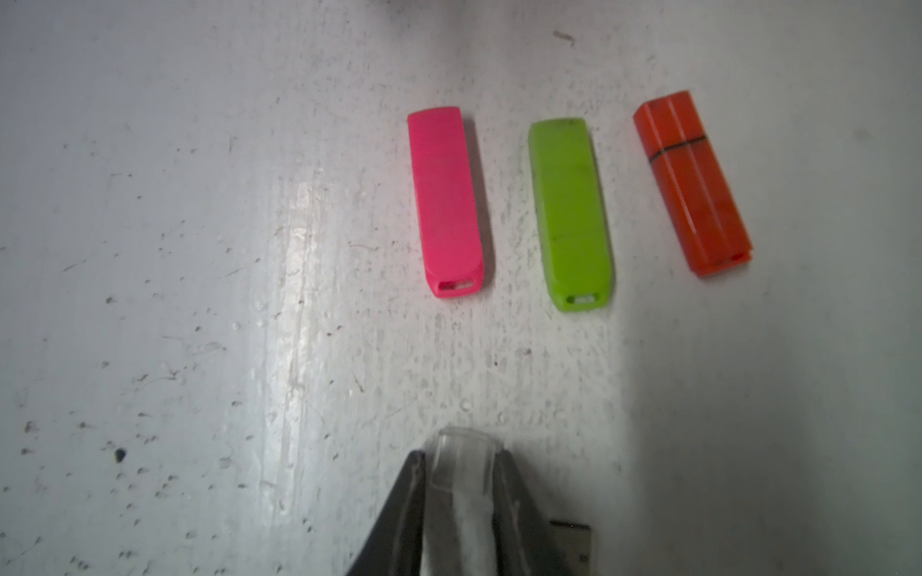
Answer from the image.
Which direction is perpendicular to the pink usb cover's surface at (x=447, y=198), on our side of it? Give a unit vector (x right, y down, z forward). x=0.02, y=-0.14, z=-0.99
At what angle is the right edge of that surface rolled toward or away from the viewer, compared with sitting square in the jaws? 1° away
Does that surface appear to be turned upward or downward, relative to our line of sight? up
